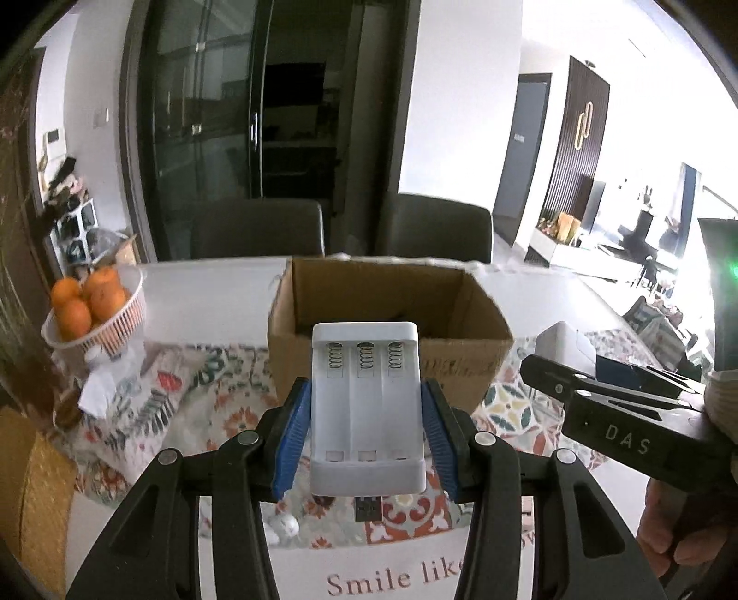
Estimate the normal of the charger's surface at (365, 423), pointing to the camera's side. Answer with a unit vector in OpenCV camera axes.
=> x=0.02, y=-0.43, z=-0.90
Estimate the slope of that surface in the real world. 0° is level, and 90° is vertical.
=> 29°
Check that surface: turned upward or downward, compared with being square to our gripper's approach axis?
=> up
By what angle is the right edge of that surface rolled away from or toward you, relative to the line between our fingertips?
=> 0°
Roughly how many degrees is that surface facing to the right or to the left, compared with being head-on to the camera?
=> 0°
